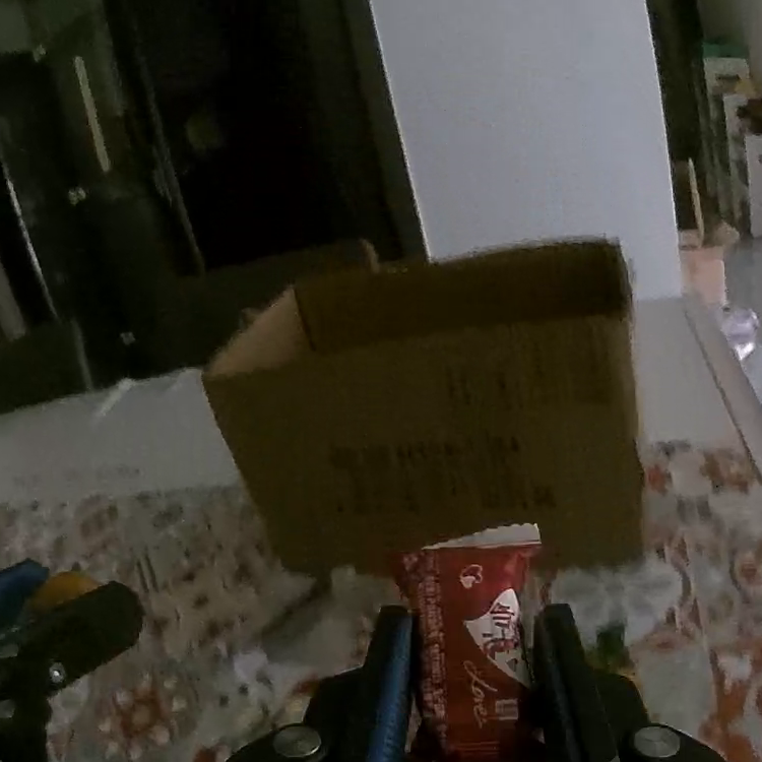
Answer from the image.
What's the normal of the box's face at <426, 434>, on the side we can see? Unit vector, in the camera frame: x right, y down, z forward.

x=-0.27, y=0.48, z=-0.83

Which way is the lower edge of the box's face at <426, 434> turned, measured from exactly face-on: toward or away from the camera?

away

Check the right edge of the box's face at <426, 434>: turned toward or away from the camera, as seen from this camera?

toward

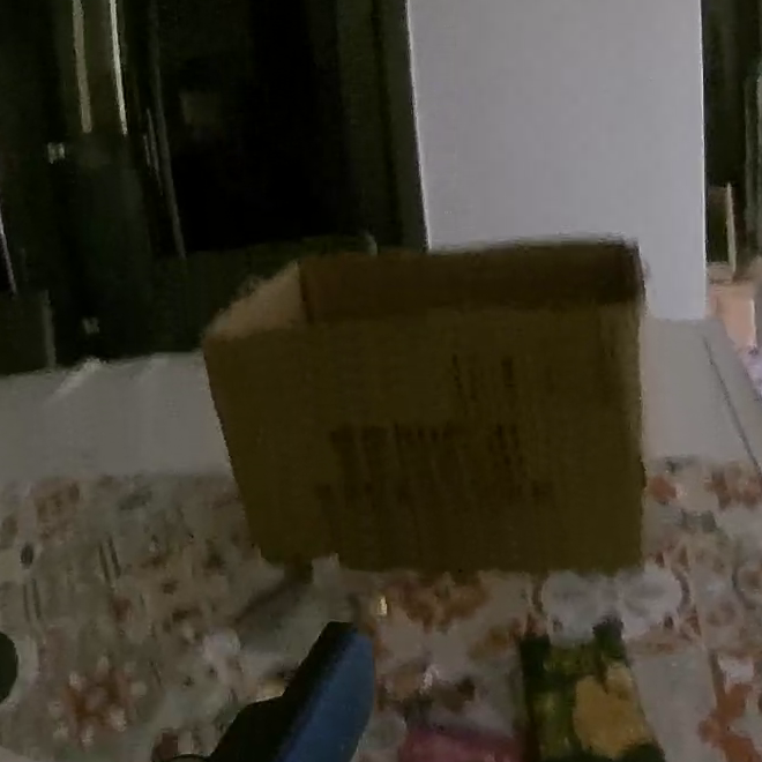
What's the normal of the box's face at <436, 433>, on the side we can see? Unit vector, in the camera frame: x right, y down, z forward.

x=-0.29, y=0.42, z=-0.86

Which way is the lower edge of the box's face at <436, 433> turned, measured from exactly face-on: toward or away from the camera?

away

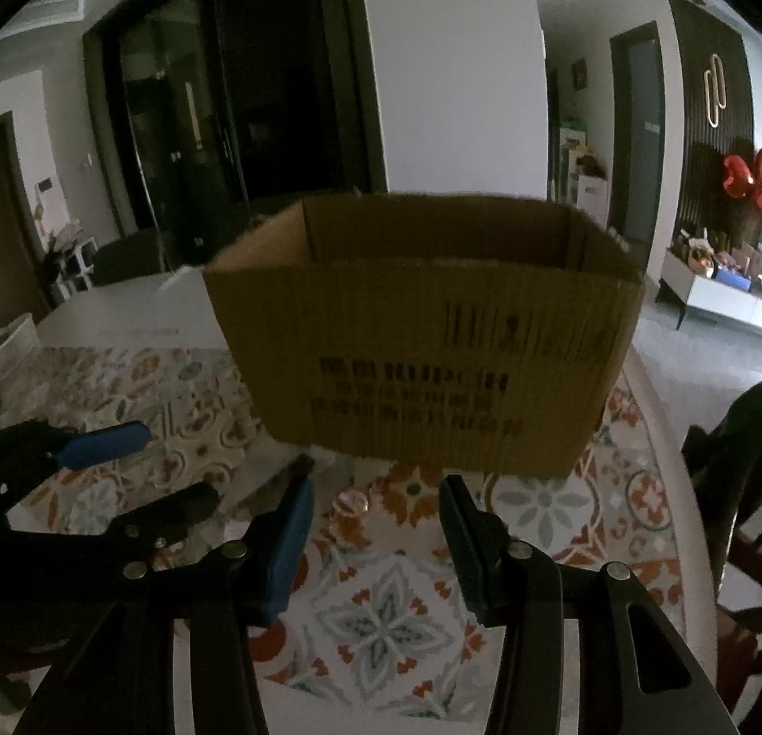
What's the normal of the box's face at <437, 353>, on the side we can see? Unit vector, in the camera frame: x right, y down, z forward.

x=-0.25, y=0.65, z=-0.72

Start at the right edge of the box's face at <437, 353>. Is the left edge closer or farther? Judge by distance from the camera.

farther

